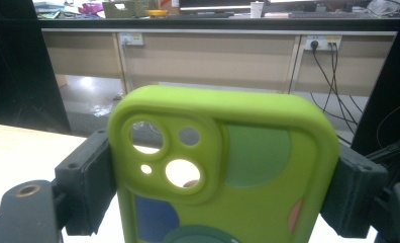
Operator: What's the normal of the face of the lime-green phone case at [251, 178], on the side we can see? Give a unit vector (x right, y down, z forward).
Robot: [-0.10, 0.33, -0.94]
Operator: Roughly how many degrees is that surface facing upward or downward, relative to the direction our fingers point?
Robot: downward by 2 degrees
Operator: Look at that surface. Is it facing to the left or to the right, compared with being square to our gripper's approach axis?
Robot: to the left
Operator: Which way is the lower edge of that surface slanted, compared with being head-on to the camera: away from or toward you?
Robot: away from me
